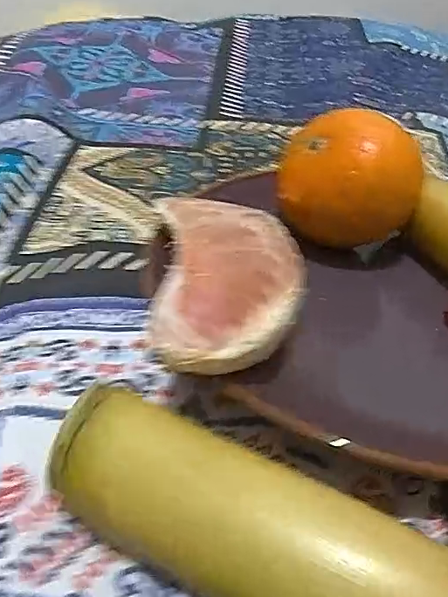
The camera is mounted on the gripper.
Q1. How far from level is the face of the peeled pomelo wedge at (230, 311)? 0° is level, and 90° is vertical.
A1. 20 deg

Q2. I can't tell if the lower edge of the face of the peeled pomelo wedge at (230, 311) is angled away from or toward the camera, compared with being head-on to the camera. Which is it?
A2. Toward

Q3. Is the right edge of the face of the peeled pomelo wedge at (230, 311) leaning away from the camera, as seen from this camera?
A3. Yep

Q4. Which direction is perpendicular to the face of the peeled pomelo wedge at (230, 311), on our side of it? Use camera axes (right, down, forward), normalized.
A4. [0.36, -0.70, -0.61]

